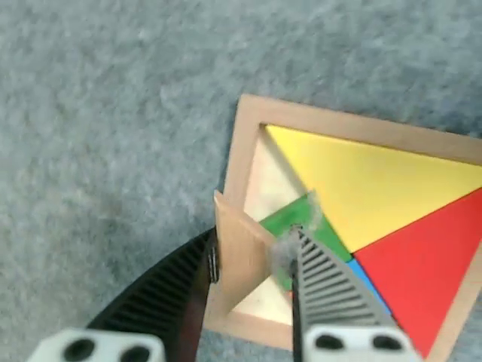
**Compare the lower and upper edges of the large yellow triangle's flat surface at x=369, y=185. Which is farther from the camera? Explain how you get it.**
Normal (right, down, forward): (-0.16, 0.28, -0.95)
Result: Lower

